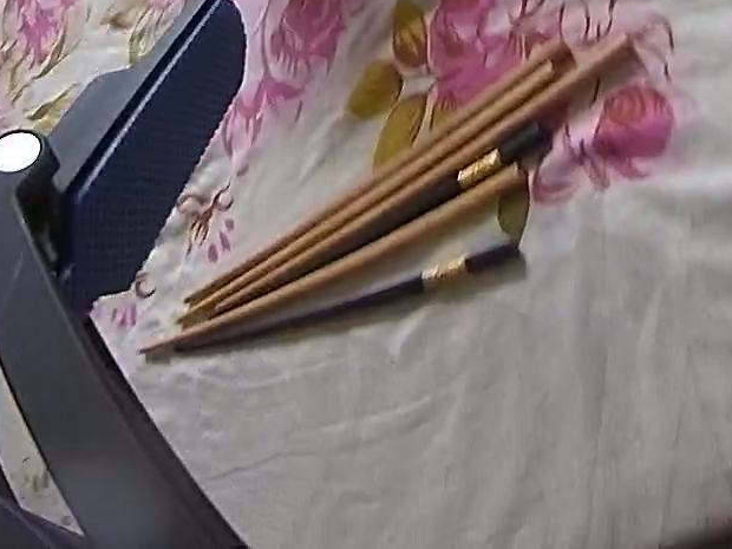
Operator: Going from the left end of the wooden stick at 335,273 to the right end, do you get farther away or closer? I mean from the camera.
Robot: Closer
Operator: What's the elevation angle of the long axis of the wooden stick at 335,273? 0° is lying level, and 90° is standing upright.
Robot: 1°
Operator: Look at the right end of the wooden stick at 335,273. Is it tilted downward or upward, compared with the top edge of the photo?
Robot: Up
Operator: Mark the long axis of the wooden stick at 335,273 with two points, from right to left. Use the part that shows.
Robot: 522,172 and 143,354
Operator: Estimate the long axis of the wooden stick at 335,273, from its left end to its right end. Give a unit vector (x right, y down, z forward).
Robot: [0.75, -0.42, -0.51]
